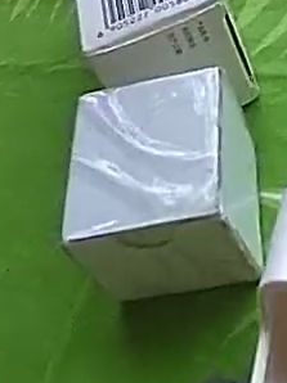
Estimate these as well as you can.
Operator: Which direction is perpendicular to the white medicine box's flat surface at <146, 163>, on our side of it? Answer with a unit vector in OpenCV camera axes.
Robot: [-0.39, -0.52, -0.76]
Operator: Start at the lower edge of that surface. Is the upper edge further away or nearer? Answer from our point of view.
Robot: further away
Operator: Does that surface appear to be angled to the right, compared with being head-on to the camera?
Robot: no
